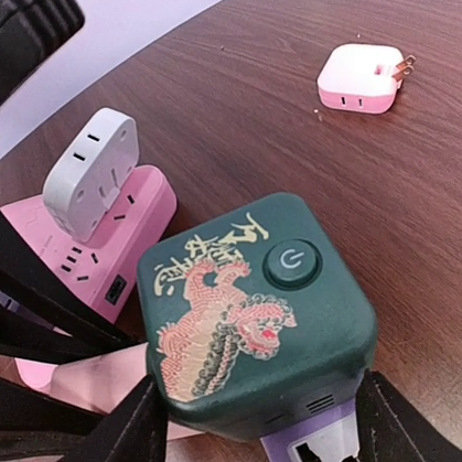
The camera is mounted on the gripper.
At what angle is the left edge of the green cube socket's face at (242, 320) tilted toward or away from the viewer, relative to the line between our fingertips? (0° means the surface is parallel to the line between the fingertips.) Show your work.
Normal (right, down, forward): x=-0.26, y=-0.57, z=-0.78
Line between the fingertips: x=1.00, y=-0.02, z=-0.08
Result: 11 deg away
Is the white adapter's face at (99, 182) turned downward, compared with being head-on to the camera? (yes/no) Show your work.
Normal (right, down, forward): x=0.91, y=0.42, z=-0.05
Result: Yes
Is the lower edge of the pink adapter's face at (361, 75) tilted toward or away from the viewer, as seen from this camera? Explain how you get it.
Normal (right, down, forward): x=-0.32, y=-0.50, z=-0.80
Result: Toward
